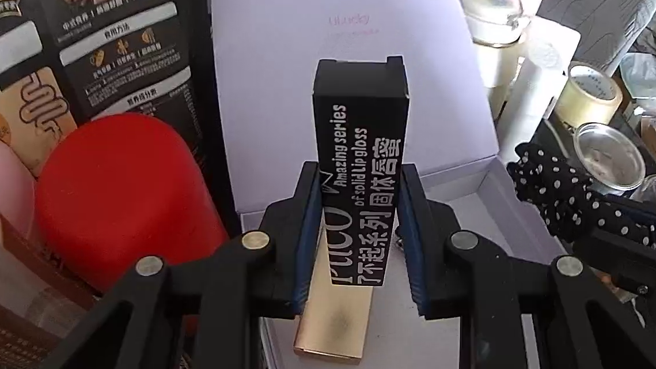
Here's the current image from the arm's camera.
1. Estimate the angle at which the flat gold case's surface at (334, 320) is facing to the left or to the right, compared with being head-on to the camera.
2° right
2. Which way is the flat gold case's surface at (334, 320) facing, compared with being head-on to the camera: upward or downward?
up
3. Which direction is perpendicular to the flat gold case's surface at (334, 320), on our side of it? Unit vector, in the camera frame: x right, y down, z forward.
x=0.02, y=-0.58, z=-0.82
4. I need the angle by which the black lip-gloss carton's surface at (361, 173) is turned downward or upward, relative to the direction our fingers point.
17° down
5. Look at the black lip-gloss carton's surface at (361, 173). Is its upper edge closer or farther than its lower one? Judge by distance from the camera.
closer
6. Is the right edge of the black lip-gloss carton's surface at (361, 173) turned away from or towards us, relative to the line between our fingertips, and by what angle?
4° towards
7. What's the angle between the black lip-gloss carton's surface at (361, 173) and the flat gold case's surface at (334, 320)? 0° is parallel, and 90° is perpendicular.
84°
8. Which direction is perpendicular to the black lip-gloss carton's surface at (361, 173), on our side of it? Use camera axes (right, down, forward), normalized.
x=-0.11, y=0.75, z=-0.65
